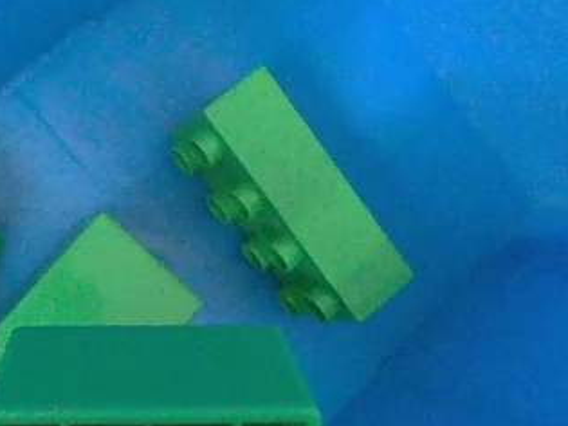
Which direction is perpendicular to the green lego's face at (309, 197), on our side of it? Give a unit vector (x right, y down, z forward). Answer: x=0.40, y=-0.05, z=-0.92
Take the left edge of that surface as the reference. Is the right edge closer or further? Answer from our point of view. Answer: Further.
